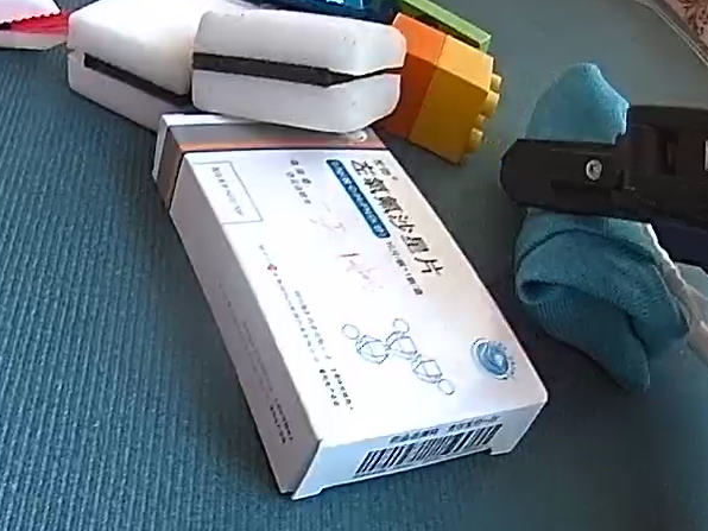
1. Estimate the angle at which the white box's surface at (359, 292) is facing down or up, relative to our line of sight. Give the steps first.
Normal (right, down, forward): (0.34, -0.69, -0.63)
Result: up by 46 deg
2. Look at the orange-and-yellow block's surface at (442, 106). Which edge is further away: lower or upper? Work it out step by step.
Normal (right, down, forward): (-0.21, 0.55, -0.81)
Result: the lower edge
